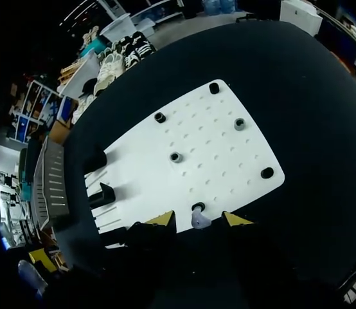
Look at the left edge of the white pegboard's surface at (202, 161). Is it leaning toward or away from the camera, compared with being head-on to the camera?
Away

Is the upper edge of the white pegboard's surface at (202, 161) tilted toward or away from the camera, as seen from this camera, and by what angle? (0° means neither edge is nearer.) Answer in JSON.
{"direction": "away", "degrees": 9}

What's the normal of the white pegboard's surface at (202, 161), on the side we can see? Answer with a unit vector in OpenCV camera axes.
x=-0.36, y=-0.20, z=-0.91

